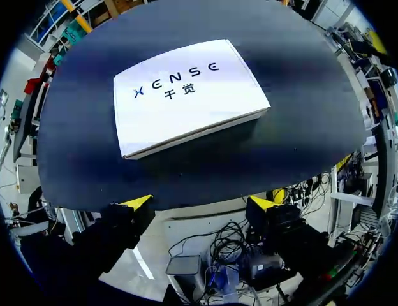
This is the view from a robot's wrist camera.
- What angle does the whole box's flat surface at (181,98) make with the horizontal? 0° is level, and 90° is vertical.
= 1°
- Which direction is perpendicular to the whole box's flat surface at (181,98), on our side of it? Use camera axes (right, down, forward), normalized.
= x=-0.03, y=-0.07, z=-1.00
